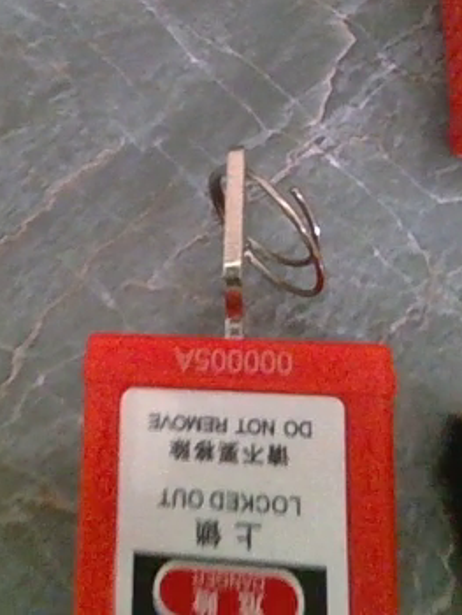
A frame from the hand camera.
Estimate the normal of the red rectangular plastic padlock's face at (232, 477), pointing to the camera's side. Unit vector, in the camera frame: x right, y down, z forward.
x=-0.02, y=-0.04, z=-1.00
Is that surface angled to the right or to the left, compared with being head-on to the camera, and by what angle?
1 degree to the left.
